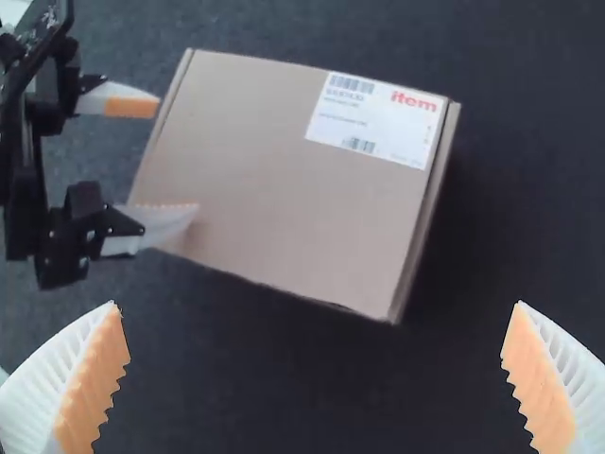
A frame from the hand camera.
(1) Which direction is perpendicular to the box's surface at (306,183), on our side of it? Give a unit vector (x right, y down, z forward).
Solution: x=-0.28, y=-0.18, z=-0.94
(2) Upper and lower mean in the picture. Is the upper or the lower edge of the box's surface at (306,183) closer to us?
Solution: Lower
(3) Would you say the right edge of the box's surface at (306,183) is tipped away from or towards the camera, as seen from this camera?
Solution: Towards
